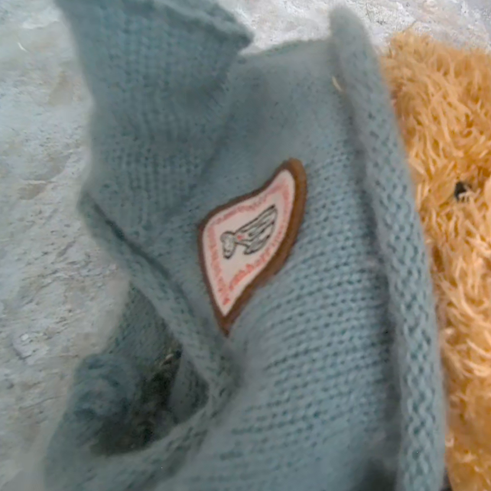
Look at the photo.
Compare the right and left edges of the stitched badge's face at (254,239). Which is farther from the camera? Left.
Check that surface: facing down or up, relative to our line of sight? Up.
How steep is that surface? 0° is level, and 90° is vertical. 47 degrees.
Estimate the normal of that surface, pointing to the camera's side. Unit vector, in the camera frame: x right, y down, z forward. x=-0.79, y=-0.31, z=-0.53
